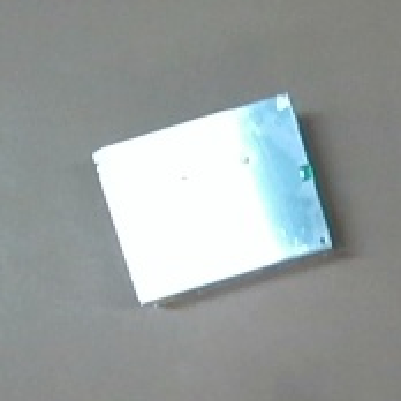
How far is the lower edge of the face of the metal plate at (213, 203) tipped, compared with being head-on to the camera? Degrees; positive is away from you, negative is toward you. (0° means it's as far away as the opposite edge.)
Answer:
-6
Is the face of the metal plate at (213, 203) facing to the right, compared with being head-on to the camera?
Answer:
no
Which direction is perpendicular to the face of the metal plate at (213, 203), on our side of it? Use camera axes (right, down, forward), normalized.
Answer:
[-0.20, -0.11, -0.97]
